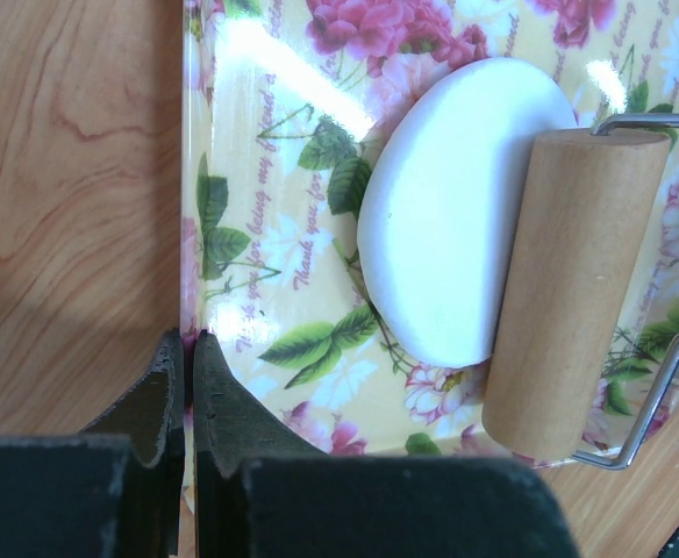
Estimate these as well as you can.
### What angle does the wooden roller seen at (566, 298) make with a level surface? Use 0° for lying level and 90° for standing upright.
4 degrees

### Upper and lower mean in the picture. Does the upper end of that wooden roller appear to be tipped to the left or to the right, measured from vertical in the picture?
right

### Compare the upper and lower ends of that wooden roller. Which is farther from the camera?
lower

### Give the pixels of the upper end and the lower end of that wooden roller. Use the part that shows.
(611, 130) and (524, 455)

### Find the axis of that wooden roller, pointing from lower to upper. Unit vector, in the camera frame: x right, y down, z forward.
x=0.06, y=-0.92, z=-0.38

